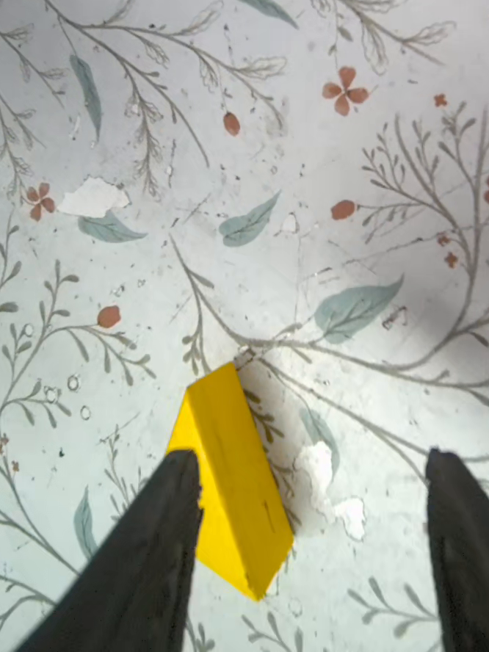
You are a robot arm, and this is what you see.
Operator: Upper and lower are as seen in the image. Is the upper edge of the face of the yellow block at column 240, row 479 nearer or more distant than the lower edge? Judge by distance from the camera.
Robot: more distant
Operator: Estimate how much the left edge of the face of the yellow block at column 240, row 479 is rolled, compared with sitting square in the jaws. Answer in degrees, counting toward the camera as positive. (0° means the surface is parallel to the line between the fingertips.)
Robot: 57
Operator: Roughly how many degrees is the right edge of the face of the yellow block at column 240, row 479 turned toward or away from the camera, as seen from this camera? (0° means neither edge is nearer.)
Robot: away from the camera by 52°
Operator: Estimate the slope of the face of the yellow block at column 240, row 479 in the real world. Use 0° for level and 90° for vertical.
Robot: 86°
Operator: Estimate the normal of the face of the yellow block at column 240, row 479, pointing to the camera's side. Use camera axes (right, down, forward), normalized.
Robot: [0.78, -0.29, -0.55]
